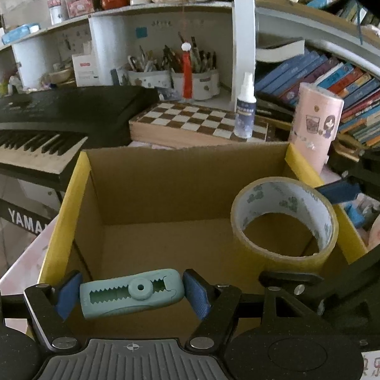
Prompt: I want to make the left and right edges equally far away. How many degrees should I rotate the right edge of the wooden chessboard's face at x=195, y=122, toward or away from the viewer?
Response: turn it 5 degrees toward the viewer

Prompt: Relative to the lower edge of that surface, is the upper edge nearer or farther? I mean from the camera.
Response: farther

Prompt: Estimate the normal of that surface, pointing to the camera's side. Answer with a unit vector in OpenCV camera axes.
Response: [0.04, -0.76, -0.64]

